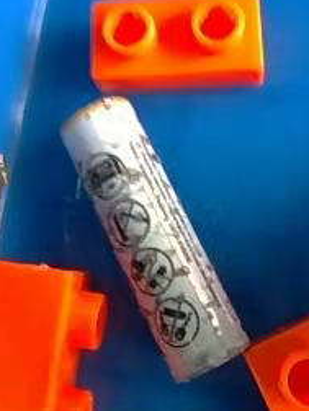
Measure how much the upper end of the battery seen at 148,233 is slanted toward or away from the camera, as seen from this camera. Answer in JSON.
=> {"direction": "away", "degrees": 7}
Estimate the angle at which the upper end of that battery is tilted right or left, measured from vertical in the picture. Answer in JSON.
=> {"direction": "left", "degrees": 25}
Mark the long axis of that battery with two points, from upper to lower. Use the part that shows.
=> 87,105 and 213,369
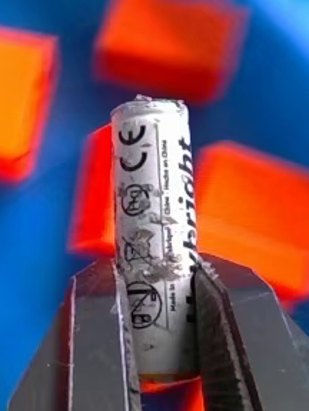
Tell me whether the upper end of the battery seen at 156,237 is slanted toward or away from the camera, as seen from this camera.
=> away
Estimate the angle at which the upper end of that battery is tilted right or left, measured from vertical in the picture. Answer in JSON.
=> {"direction": "left", "degrees": 2}
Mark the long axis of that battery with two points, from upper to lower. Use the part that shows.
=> 152,95 and 160,380
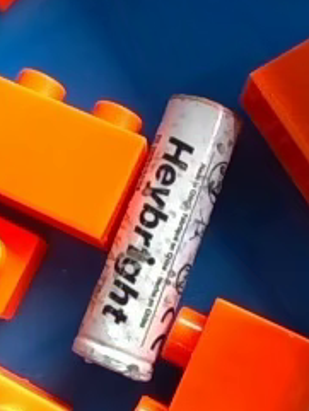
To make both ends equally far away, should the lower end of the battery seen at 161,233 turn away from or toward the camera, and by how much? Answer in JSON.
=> {"turn": "away", "degrees": 9}
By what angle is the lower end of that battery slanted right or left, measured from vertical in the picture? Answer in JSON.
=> {"direction": "left", "degrees": 21}
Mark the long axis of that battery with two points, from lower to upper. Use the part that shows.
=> 109,370 and 210,100
